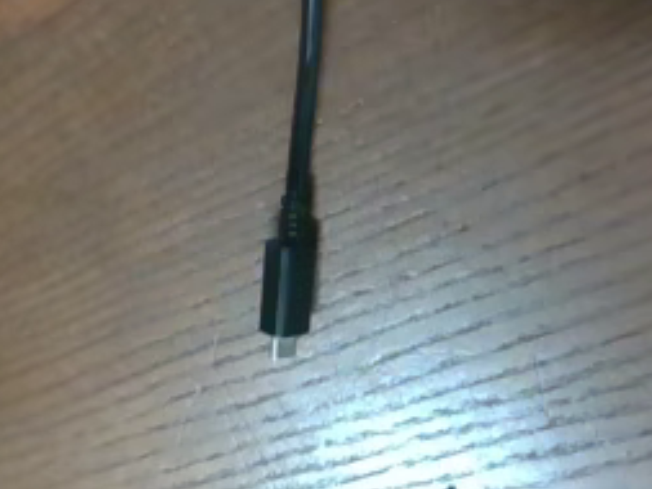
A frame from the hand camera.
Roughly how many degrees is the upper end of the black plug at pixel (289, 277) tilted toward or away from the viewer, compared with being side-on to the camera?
toward the viewer by 14°
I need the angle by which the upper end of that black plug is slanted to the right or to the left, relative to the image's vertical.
to the right by 5°
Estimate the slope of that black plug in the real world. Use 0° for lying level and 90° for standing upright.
3°
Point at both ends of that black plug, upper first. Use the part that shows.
(297, 195) and (281, 359)
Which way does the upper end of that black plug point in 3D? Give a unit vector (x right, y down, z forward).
(0.10, -0.97, -0.20)
